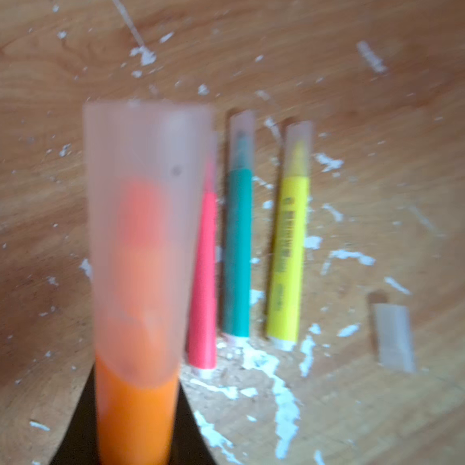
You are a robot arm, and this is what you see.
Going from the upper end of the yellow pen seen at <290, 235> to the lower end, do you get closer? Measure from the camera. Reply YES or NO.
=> YES
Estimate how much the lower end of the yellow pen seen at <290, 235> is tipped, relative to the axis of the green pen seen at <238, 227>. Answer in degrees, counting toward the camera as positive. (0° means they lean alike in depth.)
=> 4
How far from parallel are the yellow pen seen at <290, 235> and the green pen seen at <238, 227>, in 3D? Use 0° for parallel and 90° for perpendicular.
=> 6°.
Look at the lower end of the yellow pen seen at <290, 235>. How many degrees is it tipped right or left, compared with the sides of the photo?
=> Left by 5°.
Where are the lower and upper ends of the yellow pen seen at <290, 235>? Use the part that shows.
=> <280, 349> and <299, 121>
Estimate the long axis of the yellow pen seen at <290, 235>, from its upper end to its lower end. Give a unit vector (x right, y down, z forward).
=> (-0.12, 0.98, -0.18)
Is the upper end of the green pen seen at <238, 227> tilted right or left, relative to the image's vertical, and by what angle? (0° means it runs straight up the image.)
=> Right by 1°.
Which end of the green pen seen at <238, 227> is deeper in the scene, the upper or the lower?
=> The upper end.
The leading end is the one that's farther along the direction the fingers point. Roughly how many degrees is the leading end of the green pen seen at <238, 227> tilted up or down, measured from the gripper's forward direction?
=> Up by 54°.
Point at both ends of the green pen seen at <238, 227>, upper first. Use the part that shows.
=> <241, 111> and <236, 345>
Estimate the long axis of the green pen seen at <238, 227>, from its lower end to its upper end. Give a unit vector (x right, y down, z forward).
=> (0.04, -0.99, 0.13)
